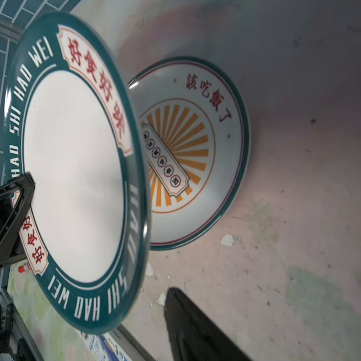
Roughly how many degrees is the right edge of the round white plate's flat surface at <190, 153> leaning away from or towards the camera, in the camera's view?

32° towards the camera.

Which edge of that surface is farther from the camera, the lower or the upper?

The upper edge.

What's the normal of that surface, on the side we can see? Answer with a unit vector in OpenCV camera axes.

x=-0.55, y=-0.11, z=-0.83

